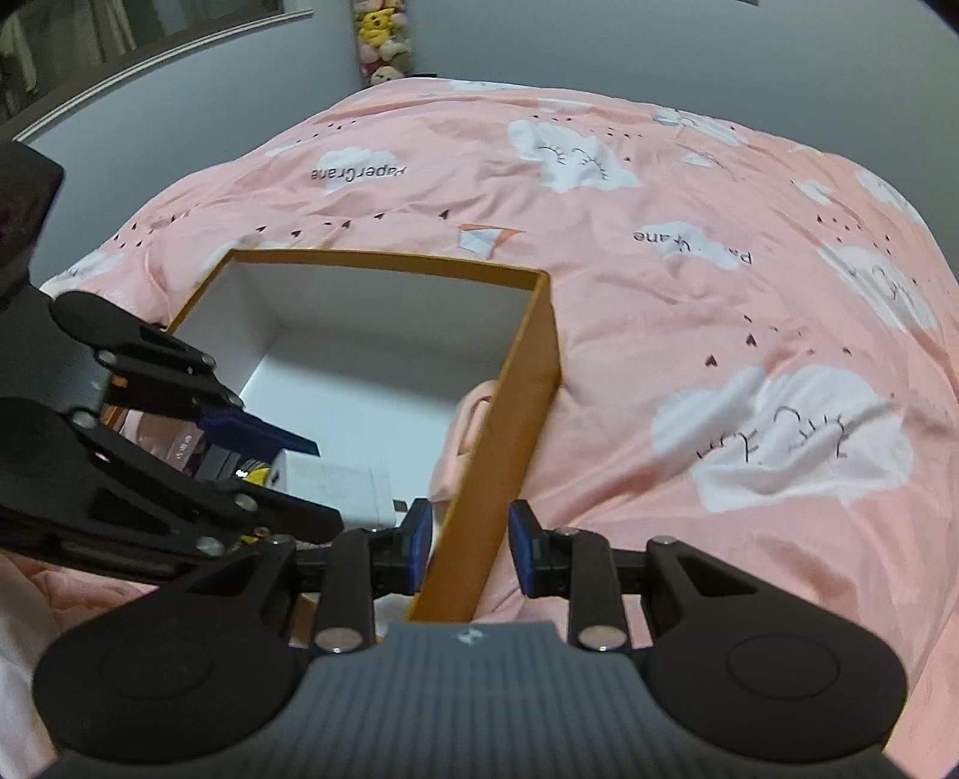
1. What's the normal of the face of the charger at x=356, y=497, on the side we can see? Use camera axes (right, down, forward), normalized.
(0.69, -0.55, -0.47)
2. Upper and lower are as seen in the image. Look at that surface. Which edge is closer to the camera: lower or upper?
The lower edge.
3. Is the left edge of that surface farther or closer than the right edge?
Closer.
